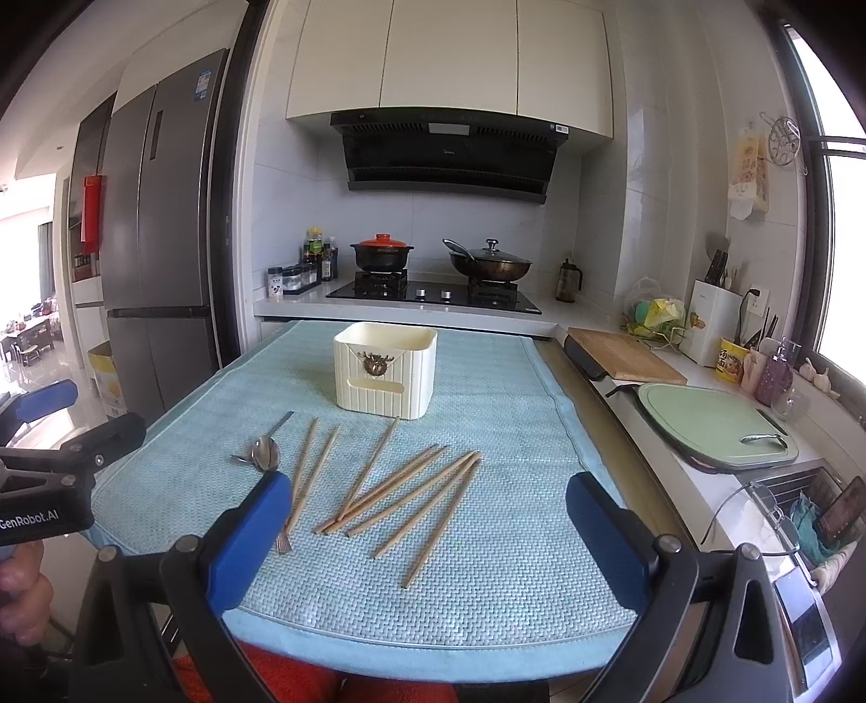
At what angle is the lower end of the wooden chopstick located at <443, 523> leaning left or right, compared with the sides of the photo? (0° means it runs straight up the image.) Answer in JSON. {"direction": "left", "degrees": 29}
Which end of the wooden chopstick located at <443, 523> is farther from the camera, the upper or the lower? the upper end
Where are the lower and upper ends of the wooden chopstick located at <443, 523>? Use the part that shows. <404, 588> and <479, 456>
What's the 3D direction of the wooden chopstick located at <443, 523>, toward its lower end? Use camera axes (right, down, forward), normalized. x=-0.39, y=0.29, z=-0.87
